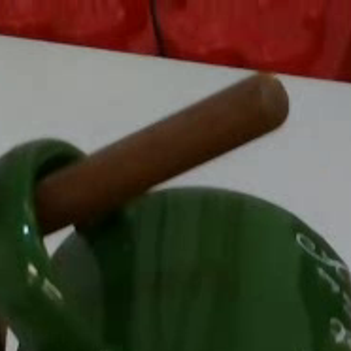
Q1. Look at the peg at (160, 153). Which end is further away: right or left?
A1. Left

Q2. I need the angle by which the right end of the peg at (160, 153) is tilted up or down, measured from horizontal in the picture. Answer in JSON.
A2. {"direction": "up", "degrees": 26}

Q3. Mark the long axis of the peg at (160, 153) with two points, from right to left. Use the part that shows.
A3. (286, 91) and (34, 214)

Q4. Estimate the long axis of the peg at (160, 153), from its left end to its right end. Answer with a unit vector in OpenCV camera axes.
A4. [0.87, -0.41, -0.29]

